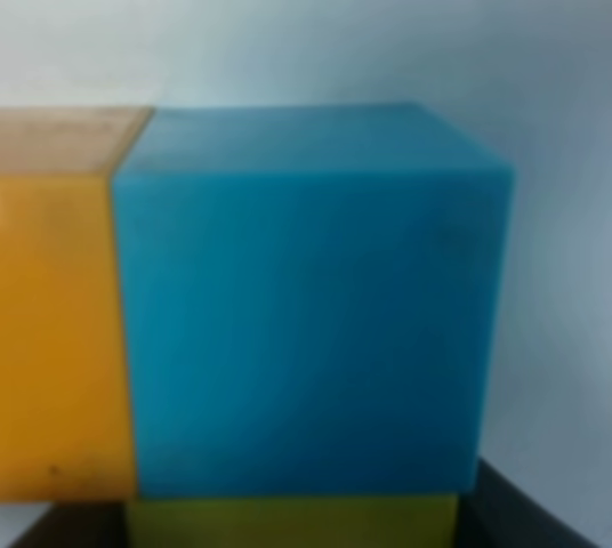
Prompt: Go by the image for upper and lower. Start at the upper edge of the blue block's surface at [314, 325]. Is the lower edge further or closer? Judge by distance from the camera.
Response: Further.

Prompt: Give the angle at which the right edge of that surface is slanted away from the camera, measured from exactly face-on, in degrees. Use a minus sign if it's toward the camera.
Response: 10

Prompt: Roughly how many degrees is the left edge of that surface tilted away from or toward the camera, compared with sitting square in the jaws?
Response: 3 degrees toward.

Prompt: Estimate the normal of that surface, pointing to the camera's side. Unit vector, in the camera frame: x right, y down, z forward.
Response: (0.14, 0.37, -0.92)

